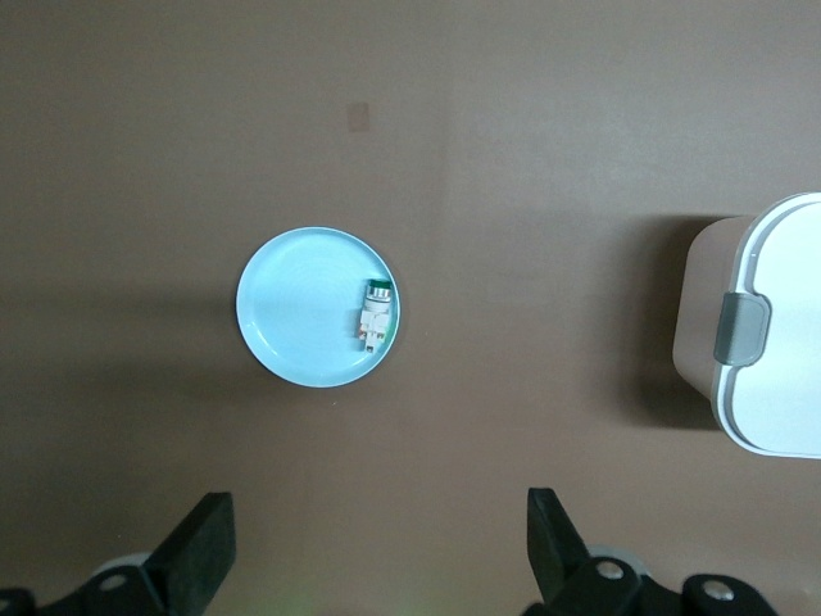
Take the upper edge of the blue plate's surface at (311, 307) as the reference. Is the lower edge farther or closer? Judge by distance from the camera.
Farther.
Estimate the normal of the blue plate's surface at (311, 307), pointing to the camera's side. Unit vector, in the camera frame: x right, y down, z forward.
x=0.01, y=0.17, z=-0.99
